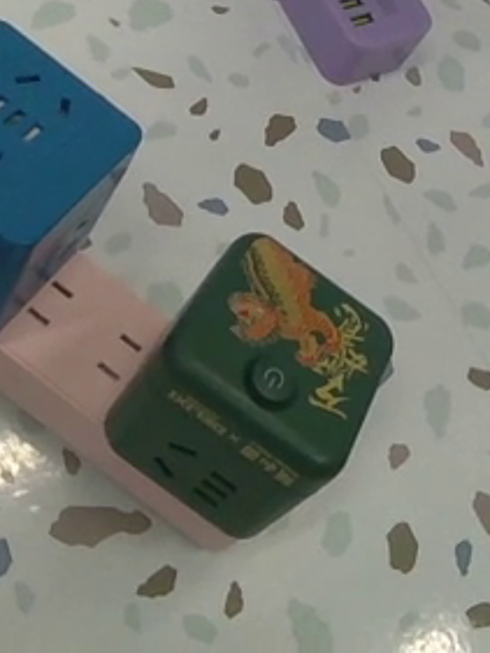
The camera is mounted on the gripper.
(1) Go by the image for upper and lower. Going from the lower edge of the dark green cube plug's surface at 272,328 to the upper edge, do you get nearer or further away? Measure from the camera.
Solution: further away
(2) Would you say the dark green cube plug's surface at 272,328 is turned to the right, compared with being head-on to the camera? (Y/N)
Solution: Y
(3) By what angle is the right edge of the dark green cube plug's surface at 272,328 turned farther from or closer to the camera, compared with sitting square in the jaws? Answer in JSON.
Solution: {"direction": "farther", "degrees": 24}
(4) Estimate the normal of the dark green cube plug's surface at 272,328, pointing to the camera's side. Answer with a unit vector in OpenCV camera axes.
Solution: (0.39, -0.42, -0.82)
